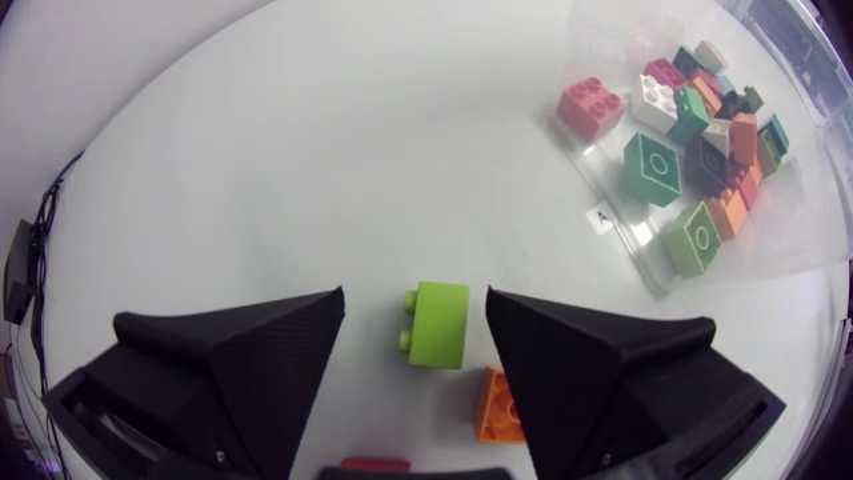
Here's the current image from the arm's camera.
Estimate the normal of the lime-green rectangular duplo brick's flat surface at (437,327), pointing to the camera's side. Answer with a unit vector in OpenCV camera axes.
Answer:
x=-0.03, y=-0.29, z=-0.96
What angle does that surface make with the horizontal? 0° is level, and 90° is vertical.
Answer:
0 deg.
